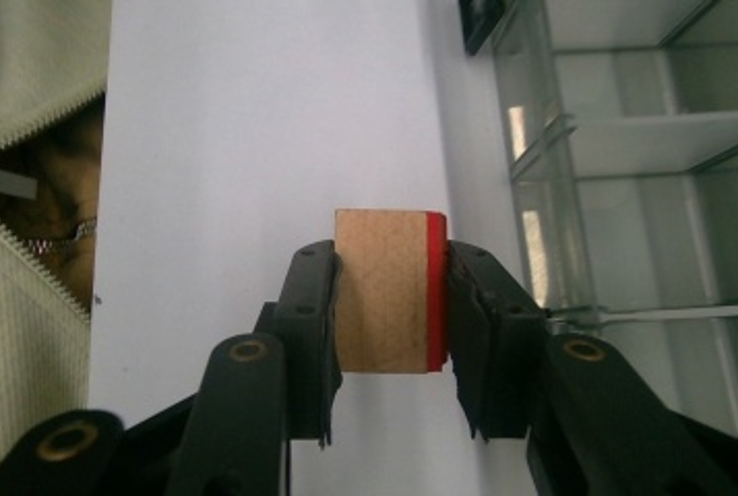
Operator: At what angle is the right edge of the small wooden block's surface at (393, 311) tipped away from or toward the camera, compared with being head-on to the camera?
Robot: away from the camera by 5°
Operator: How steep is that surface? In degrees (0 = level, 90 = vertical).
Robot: 9°
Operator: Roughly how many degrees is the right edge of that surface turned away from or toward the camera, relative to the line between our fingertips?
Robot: 0°
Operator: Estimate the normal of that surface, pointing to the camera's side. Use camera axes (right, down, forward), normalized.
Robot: x=0.04, y=-0.04, z=-1.00
